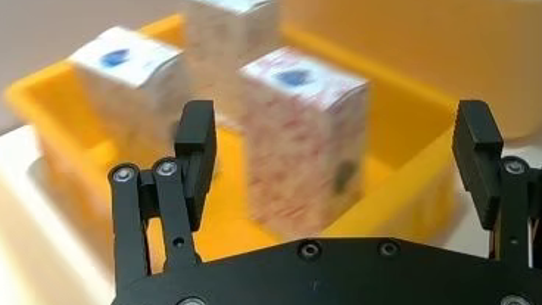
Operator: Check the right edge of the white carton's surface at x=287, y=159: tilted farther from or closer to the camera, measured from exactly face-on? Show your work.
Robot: Normal (right, down, forward): [-0.66, 0.47, -0.59]
Result: closer to the camera
